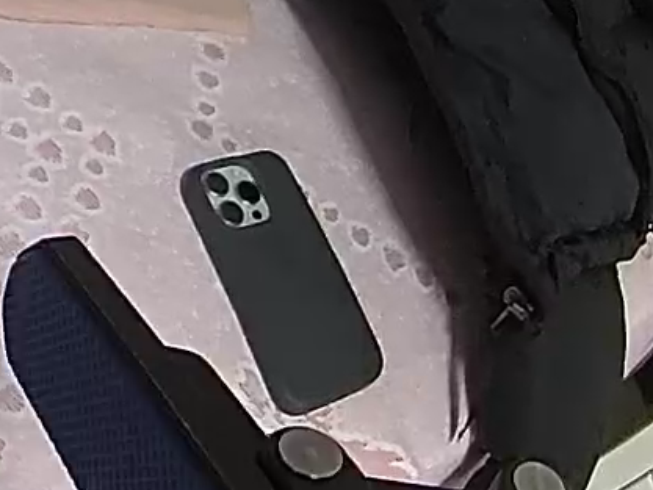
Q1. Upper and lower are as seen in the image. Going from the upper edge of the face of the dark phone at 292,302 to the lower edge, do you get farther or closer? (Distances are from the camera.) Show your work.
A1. Normal (right, down, forward): x=0.51, y=-0.48, z=-0.72
Result: Closer

